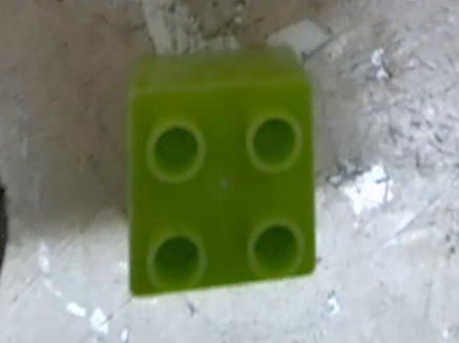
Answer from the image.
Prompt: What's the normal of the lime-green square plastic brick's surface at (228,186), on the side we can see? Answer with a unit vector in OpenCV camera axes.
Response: x=0.09, y=0.33, z=-0.94

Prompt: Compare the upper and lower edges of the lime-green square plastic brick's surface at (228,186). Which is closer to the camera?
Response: upper

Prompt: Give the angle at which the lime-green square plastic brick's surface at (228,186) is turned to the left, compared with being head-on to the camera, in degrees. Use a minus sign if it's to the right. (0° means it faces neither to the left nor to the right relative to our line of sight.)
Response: -5

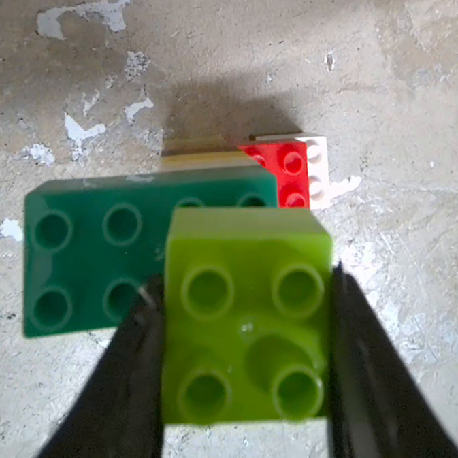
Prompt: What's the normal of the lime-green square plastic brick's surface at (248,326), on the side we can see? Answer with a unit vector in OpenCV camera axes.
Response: x=0.01, y=0.26, z=-0.97

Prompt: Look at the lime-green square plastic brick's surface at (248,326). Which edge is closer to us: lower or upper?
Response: upper

